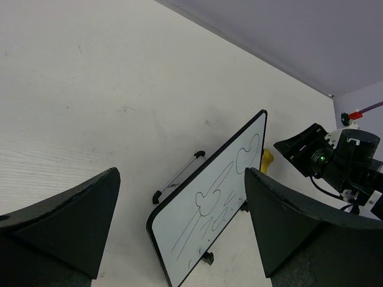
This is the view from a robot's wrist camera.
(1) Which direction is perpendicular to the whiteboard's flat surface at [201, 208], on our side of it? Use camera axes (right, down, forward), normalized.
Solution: [0.77, 0.33, -0.55]
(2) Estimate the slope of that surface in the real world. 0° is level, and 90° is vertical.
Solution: 38°
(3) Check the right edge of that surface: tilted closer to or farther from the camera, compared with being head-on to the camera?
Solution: farther
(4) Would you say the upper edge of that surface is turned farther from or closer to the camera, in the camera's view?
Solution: closer
